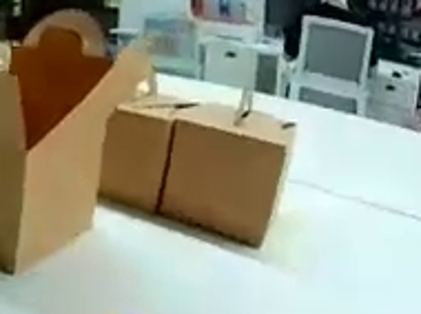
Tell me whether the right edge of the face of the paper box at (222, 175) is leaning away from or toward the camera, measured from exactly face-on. Toward
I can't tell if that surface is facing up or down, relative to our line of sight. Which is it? Down
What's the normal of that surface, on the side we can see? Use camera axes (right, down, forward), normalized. [-0.27, 0.22, -0.94]
